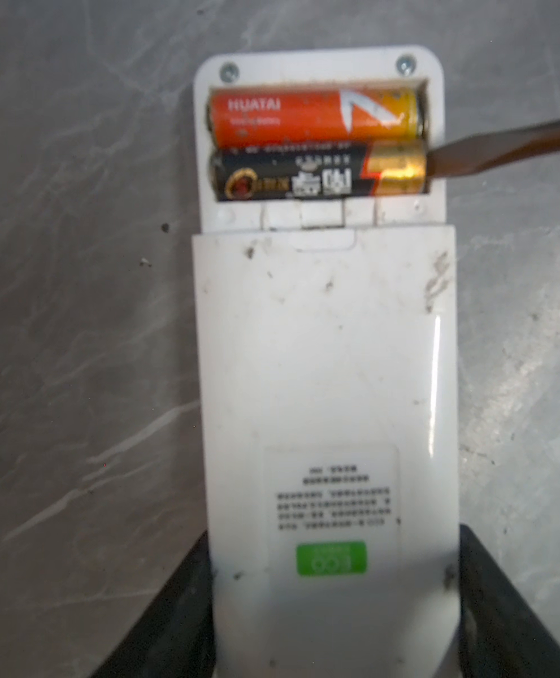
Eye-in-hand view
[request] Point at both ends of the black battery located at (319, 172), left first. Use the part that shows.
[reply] (211, 178) and (426, 165)
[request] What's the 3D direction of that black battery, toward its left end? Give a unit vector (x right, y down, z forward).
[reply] x=-0.98, y=0.05, z=0.17
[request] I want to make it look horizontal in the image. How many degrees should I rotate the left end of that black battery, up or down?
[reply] turn it 4° up
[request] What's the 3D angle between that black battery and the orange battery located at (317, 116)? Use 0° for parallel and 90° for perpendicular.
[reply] 2°
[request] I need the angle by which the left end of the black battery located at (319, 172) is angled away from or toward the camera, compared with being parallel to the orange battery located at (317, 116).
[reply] 2° away from the camera
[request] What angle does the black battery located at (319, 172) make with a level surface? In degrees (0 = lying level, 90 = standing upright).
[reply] 3°
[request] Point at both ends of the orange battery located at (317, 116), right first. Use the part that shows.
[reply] (425, 110) and (208, 122)
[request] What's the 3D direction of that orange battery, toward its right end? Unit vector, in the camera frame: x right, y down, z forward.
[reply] x=0.99, y=-0.06, z=-0.14
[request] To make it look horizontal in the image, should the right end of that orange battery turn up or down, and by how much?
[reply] turn it 3° down
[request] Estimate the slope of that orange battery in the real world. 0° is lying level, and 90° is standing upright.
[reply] 5°
